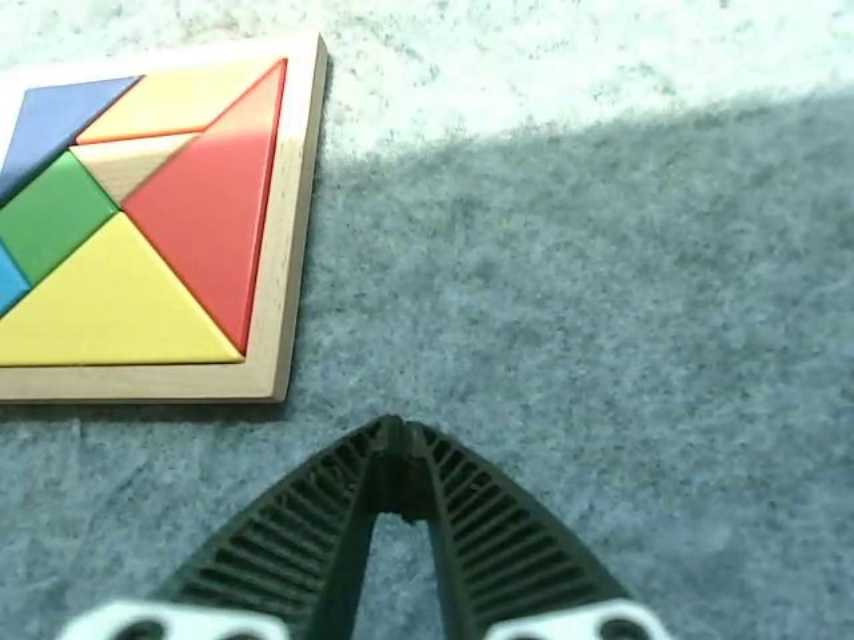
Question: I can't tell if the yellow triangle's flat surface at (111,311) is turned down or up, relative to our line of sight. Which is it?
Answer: Up.

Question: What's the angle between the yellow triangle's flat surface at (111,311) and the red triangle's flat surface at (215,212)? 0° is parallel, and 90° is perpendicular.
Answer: 1°.

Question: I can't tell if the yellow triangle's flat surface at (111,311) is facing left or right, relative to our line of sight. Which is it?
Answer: Left.

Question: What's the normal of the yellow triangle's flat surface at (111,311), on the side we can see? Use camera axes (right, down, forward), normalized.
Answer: [-0.22, -0.30, -0.93]

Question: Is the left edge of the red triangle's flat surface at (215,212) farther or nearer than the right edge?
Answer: Farther.

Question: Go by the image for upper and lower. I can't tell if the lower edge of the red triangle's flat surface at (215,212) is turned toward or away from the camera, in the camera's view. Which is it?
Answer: Toward.

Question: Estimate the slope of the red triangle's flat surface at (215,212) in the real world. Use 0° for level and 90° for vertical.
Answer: 0°.

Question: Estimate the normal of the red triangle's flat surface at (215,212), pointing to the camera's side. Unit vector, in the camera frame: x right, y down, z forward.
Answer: [-0.22, -0.30, -0.93]

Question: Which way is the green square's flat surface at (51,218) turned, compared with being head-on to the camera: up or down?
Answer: Up.

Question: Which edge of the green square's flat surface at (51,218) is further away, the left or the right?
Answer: Left.

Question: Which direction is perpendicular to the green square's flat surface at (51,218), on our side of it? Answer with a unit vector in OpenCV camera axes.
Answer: [-0.22, -0.31, -0.93]

